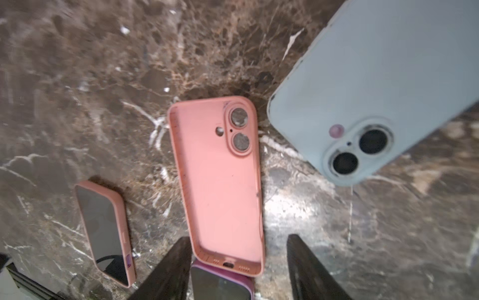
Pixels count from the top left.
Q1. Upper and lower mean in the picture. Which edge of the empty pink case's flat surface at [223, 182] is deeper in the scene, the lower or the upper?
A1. lower

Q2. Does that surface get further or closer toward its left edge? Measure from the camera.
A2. further

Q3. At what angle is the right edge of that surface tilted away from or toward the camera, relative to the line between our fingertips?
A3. toward by 20 degrees

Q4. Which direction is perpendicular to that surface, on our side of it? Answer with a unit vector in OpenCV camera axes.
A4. x=-0.33, y=0.31, z=-0.89

